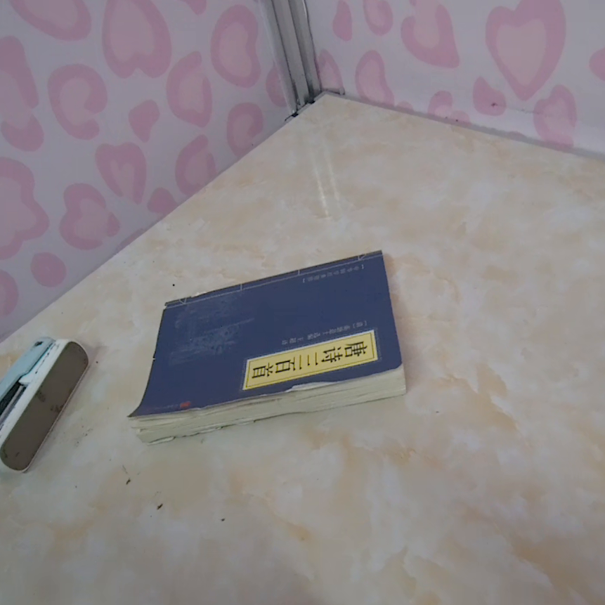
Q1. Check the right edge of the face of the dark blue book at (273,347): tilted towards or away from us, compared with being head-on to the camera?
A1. towards

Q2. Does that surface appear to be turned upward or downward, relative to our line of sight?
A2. up

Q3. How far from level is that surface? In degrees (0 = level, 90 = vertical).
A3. 5°

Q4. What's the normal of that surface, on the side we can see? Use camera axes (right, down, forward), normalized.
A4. (-0.28, -0.77, -0.58)

